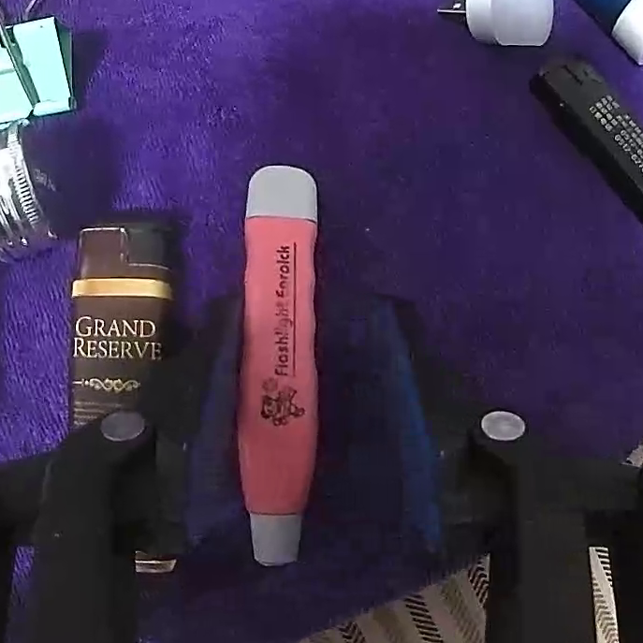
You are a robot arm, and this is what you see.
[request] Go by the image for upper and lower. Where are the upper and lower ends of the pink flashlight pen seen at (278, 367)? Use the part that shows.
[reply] (286, 166) and (274, 566)
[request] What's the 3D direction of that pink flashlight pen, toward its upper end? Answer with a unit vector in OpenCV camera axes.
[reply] (0.01, -0.98, 0.19)
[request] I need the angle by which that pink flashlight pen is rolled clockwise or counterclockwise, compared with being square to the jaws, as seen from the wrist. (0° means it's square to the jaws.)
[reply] Clockwise by 1°.
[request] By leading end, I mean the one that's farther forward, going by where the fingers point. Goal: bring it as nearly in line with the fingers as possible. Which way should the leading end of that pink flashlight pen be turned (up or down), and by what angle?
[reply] Turn it down by 49°.
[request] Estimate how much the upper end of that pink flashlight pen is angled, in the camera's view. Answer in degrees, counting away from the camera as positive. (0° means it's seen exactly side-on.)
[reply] 7
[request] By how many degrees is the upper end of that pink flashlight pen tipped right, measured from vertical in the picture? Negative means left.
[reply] 2
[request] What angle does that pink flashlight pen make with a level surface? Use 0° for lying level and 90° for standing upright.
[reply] 2°.
